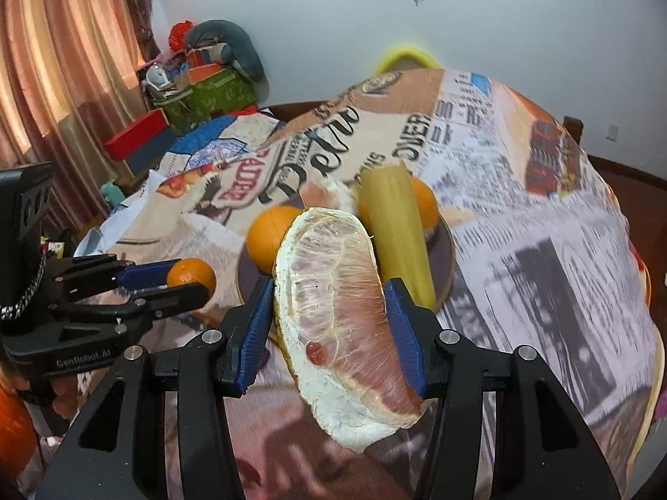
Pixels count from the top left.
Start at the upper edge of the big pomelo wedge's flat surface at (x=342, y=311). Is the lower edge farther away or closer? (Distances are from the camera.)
closer
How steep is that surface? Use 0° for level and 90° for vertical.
22°
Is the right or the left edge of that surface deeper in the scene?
the right edge
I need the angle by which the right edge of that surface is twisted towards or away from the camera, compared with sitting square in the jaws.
11° away from the camera
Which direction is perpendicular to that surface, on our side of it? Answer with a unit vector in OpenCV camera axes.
x=0.22, y=-0.60, z=-0.77
